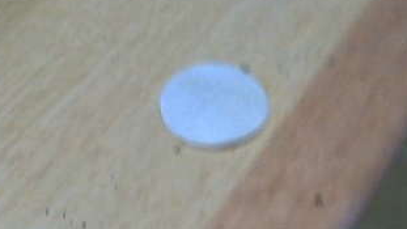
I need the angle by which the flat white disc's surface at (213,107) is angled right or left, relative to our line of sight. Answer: right by 5 degrees
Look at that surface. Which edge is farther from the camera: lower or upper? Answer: the upper edge
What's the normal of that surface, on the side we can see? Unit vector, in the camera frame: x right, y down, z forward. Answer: (0.06, -0.61, -0.79)
